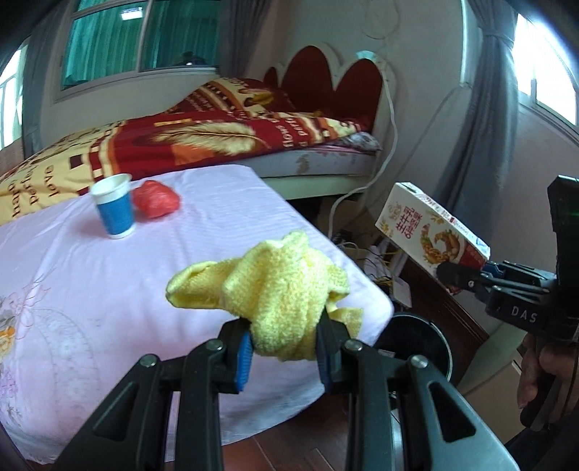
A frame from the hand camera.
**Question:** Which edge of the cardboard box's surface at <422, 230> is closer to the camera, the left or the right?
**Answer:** right

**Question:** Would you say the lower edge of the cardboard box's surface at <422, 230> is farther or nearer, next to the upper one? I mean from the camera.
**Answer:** farther

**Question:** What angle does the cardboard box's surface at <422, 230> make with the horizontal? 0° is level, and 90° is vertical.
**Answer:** 87 degrees

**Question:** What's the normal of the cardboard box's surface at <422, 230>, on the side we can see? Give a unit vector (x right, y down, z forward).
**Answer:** [-0.75, 0.23, -0.62]

